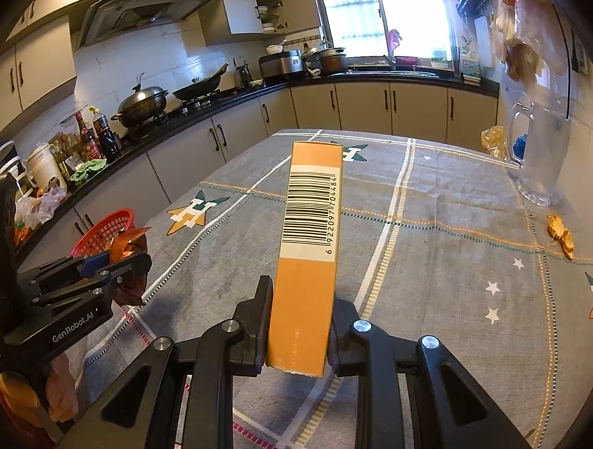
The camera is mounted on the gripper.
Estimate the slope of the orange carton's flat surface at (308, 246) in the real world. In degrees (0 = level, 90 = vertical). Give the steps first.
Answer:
Normal (right, down, forward): [-0.13, -0.27, -0.96]
Up: [-0.16, -0.76, -0.63]
Result: 34°.
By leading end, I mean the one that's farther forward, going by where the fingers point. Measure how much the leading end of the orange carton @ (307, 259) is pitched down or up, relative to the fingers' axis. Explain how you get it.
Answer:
Ends: upper (318, 141); lower (293, 375)
Axis, lower to upper (right, down, forward): [0.11, -0.96, 0.25]
Fingers: [-0.02, -0.26, 0.96]
Result: Up by 60°.
